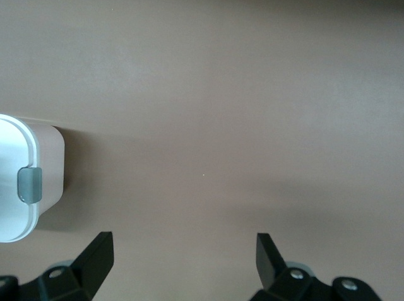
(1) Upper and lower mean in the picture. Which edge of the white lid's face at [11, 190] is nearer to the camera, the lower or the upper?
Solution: The upper edge
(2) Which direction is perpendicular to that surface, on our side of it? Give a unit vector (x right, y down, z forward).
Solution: x=0.03, y=0.11, z=-0.99
